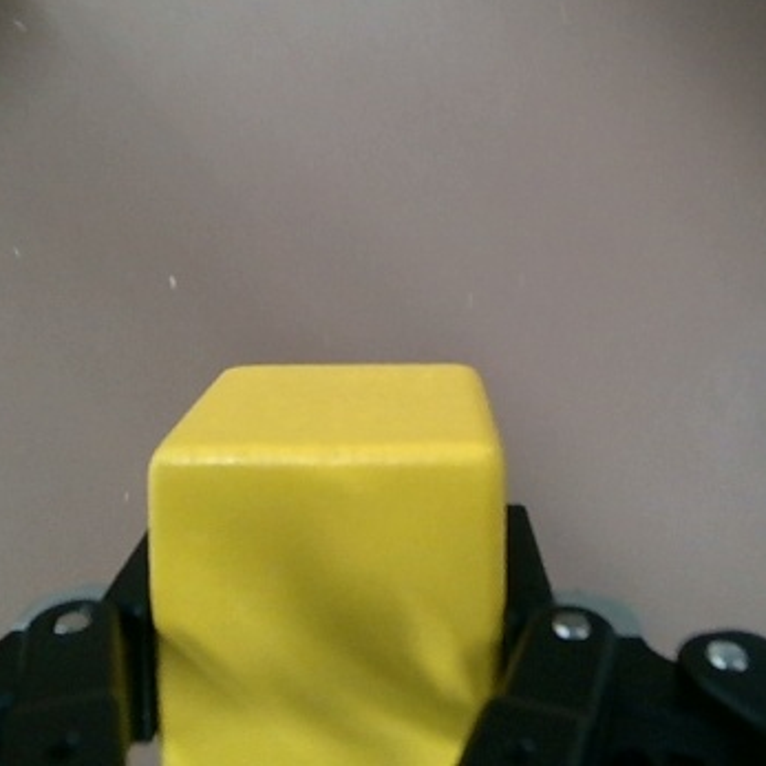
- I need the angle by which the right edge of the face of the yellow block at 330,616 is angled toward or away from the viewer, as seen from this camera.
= toward the viewer by 7 degrees
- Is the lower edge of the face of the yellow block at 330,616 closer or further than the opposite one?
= further
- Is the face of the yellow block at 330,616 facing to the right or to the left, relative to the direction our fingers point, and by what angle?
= to the left by 2 degrees
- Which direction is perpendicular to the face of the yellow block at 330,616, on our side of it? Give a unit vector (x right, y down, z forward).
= [-0.06, 0.20, -0.98]
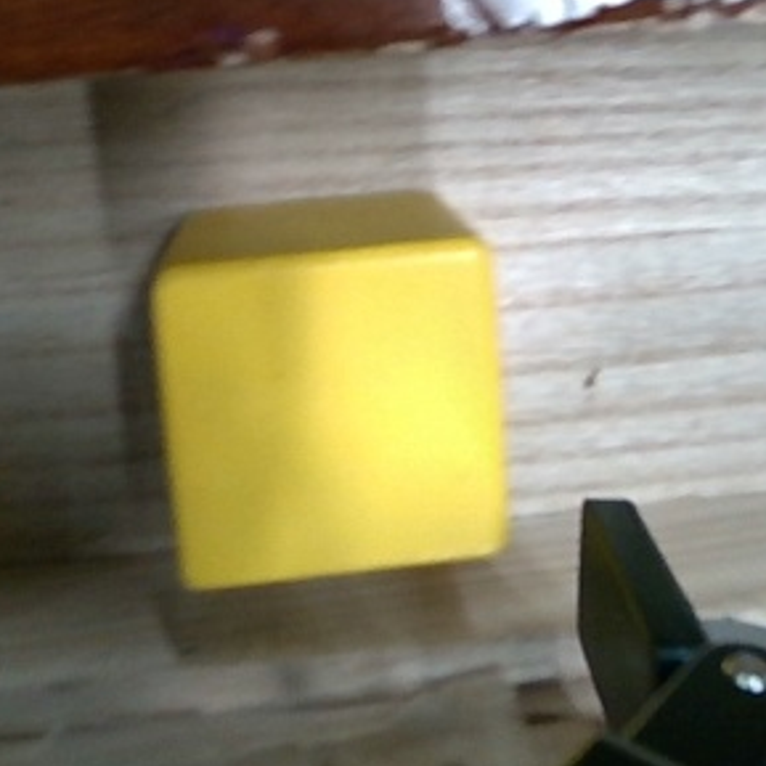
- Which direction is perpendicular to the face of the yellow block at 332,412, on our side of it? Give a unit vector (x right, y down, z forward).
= [0.11, 0.25, -0.96]
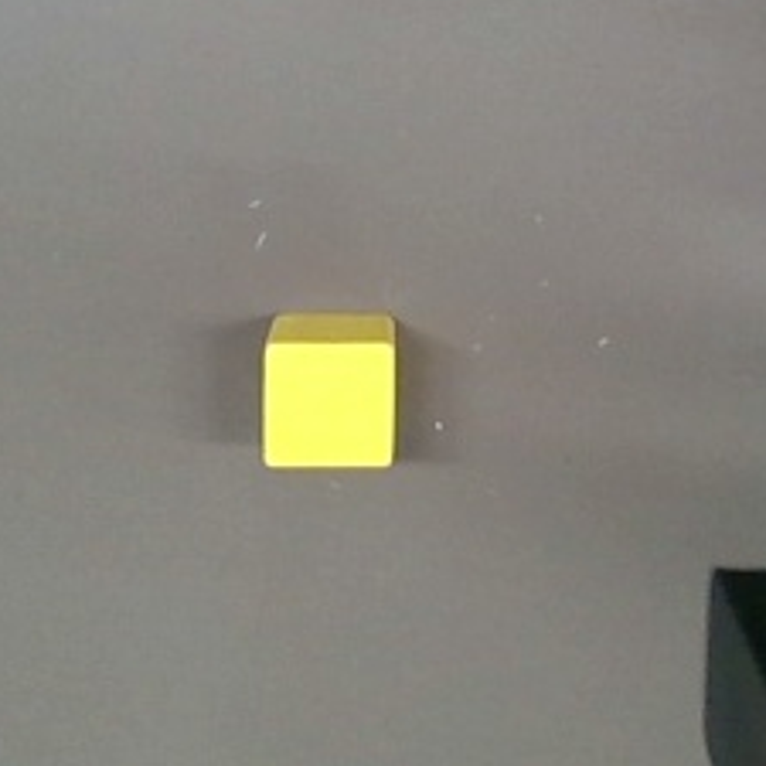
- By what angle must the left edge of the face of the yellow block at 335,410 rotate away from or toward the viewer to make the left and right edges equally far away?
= turn it toward the viewer by 7 degrees
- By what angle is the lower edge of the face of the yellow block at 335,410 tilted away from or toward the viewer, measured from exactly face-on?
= away from the viewer by 7 degrees
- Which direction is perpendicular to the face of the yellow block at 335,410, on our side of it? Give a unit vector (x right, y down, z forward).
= [-0.08, 0.10, -0.99]
